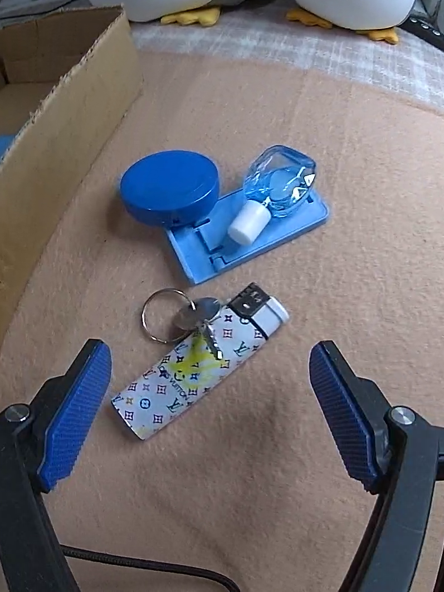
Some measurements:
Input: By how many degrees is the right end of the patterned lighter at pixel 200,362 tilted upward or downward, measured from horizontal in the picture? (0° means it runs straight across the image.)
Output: up by 39 degrees
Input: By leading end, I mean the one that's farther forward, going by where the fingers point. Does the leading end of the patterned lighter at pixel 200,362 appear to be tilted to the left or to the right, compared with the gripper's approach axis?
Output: right
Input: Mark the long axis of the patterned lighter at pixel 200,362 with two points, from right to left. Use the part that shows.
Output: 275,297 and 121,422
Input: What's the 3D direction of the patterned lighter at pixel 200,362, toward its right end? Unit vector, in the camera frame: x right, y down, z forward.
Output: x=0.76, y=-0.63, z=0.16
